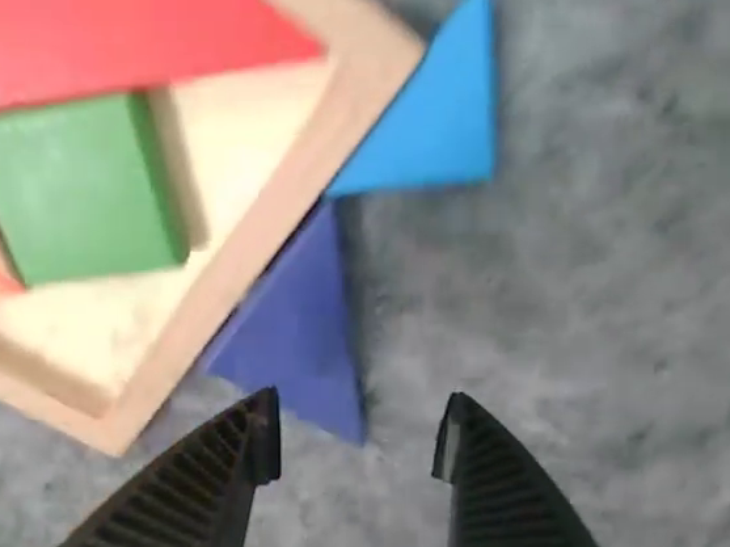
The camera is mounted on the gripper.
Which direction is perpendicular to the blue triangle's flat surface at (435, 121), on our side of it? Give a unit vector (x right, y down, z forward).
(-0.01, 0.42, -0.91)

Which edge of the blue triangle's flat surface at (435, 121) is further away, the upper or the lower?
lower

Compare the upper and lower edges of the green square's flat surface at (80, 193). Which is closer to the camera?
upper

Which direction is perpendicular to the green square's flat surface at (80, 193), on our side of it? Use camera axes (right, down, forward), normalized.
(0.04, 0.43, -0.90)

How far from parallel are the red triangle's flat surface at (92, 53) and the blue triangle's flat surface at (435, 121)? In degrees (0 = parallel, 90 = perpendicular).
4°

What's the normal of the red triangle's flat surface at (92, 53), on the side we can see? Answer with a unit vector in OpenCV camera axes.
(0.05, 0.40, -0.92)

